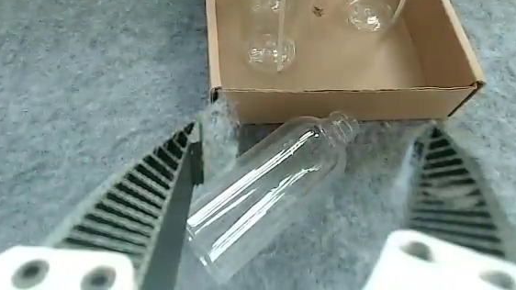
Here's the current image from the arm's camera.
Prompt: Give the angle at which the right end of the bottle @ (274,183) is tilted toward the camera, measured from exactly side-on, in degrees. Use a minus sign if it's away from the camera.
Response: -20

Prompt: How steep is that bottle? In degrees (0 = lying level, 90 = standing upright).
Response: 0°

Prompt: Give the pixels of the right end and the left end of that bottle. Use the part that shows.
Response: (348,113) and (197,256)

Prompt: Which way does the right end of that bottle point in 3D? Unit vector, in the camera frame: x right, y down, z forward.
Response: [0.71, -0.61, 0.36]

